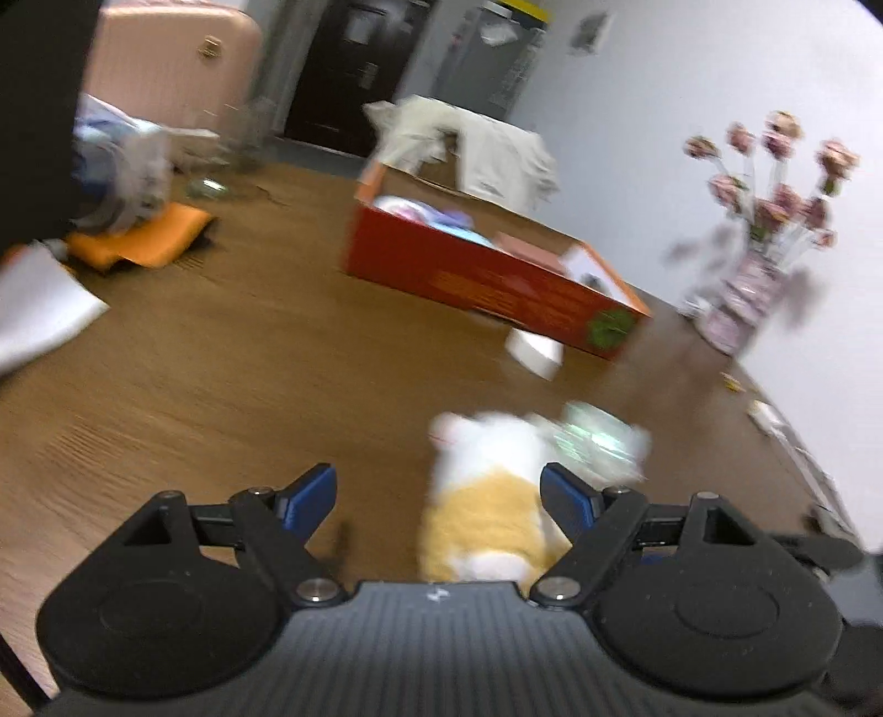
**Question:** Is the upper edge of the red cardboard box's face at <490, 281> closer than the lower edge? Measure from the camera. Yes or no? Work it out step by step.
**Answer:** Normal (right, down, forward): x=0.04, y=0.64, z=-0.77
Result: Yes.

